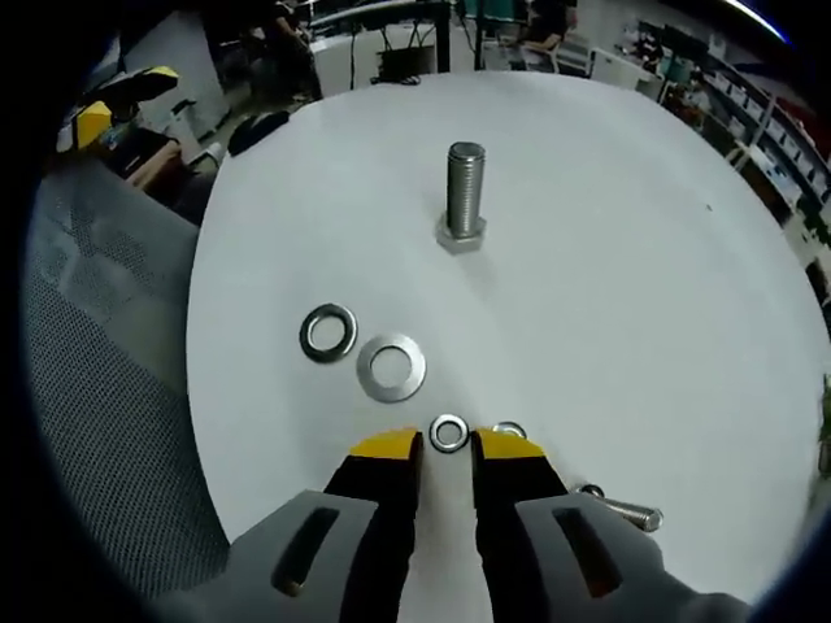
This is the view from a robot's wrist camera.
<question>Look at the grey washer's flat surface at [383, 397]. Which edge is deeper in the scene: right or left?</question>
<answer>left</answer>
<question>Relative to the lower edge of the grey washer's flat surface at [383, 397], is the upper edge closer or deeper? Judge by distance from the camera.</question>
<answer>deeper</answer>
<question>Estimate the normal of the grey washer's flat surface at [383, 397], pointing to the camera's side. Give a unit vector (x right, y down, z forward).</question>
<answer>(-0.12, -0.46, -0.88)</answer>
